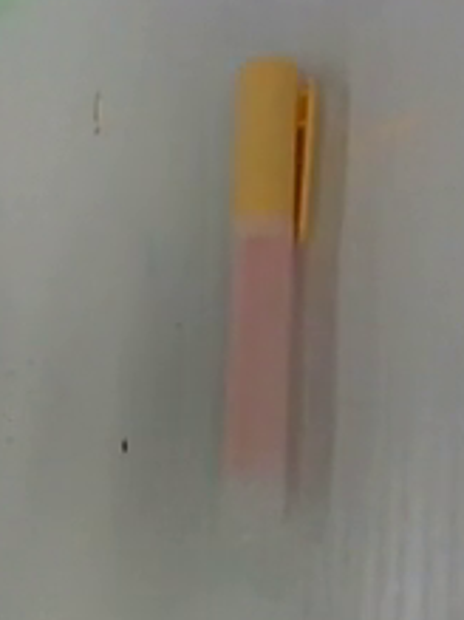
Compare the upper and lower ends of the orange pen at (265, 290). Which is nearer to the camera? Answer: lower
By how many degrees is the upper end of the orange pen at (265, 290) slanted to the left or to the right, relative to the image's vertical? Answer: 4° right
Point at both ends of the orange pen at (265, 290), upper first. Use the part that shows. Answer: (278, 59) and (251, 511)
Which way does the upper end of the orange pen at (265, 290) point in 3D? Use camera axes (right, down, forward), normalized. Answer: (0.05, -0.99, 0.15)
